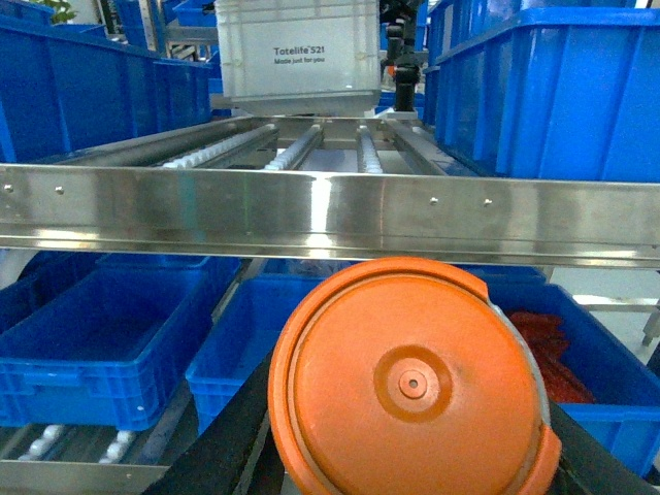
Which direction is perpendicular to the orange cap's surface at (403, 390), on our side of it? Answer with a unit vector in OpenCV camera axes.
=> [-0.03, -0.26, -0.96]
